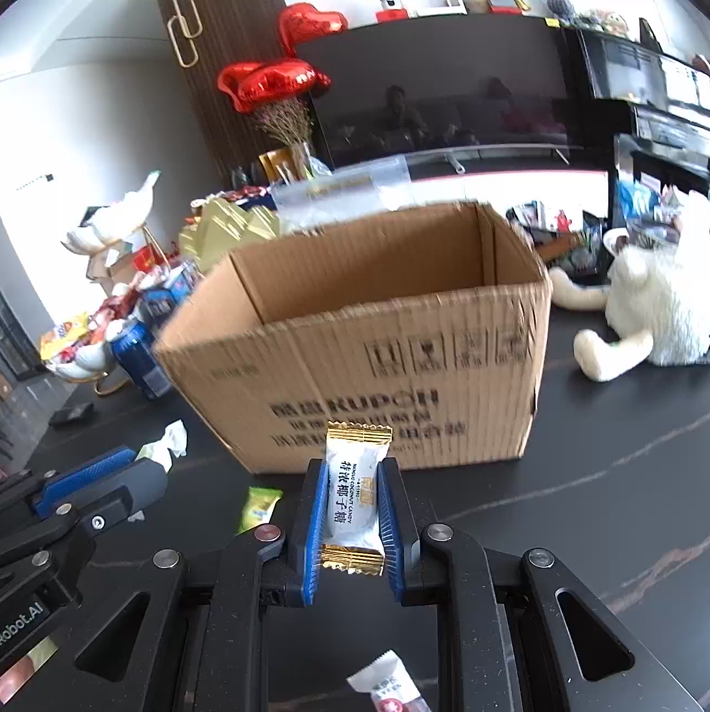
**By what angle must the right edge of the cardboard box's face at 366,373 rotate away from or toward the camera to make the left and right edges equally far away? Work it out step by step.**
Normal (right, down, forward): [-0.09, 0.68, -0.73]
Result: Turn it away from the camera by 6 degrees.

